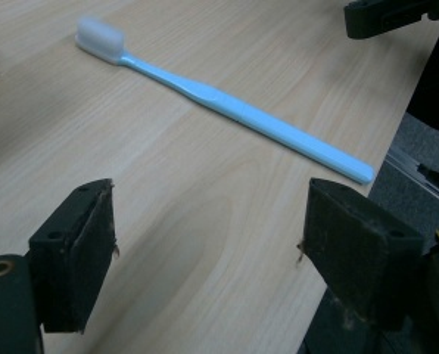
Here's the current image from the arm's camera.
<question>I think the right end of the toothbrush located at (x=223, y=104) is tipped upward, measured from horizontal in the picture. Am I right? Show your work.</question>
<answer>Ends: right (x=372, y=177); left (x=74, y=32)
Result: No</answer>
